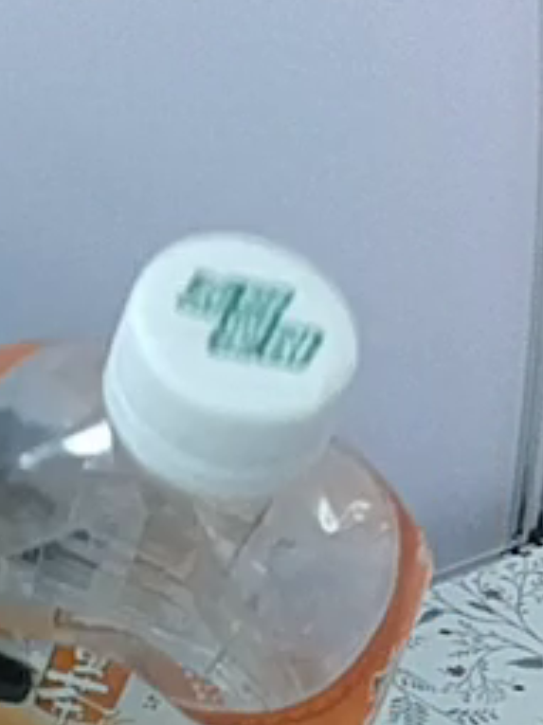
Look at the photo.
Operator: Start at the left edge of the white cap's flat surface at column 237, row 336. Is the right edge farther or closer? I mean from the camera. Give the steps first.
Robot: Normal (right, down, forward): (0.24, -0.57, -0.79)
Result: farther
